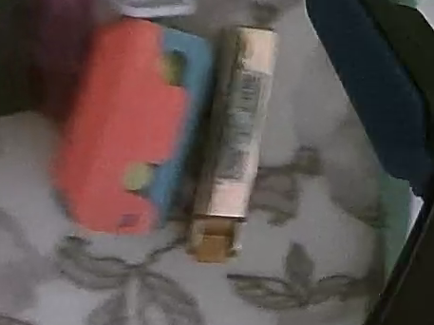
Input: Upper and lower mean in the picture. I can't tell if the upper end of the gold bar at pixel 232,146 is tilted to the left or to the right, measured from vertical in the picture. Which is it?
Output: to the right
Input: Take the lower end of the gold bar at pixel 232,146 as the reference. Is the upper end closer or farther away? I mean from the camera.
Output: closer
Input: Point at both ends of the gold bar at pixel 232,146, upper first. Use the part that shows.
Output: 251,27 and 207,263
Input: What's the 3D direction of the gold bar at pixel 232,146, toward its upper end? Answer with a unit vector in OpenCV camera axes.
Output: x=0.15, y=-0.97, z=-0.18
